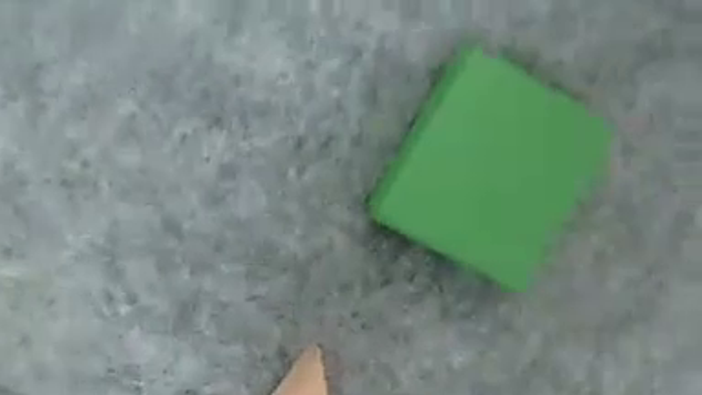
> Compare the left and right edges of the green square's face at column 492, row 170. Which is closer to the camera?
Left.
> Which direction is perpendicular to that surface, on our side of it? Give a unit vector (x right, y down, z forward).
[0.29, 0.07, -0.95]
